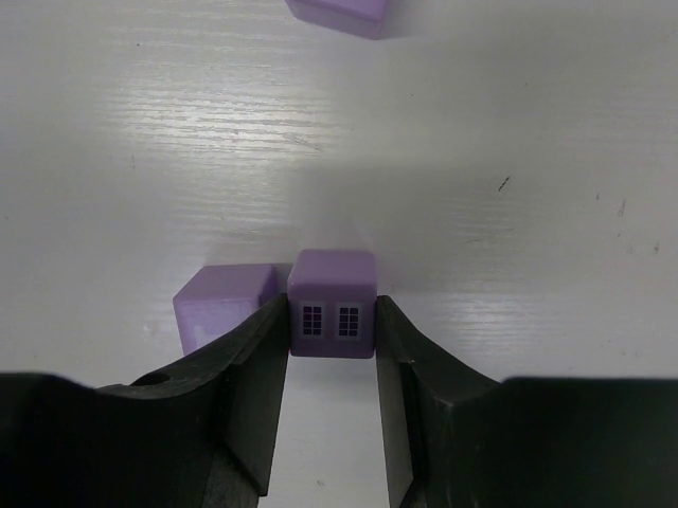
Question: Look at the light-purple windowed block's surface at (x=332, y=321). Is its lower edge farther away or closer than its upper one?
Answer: Farther away.

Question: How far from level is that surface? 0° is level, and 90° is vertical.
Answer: 4 degrees.

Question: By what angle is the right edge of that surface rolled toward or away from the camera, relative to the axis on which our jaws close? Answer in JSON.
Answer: {"direction": "toward", "degrees": 1}

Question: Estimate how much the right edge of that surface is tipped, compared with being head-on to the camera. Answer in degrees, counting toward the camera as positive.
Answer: 4

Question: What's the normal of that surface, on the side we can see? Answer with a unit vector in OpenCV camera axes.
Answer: [-0.05, 0.26, -0.96]

